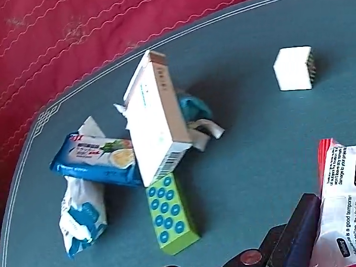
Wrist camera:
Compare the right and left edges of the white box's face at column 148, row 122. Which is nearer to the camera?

right

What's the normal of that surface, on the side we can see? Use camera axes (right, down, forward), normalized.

(-0.84, -0.03, -0.54)

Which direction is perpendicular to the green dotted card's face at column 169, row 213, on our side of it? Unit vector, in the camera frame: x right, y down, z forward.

(-0.47, -0.66, -0.58)

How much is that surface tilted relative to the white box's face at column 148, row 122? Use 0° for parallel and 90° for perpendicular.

43 degrees

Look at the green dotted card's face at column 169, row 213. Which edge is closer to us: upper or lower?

lower

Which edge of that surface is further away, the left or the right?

left

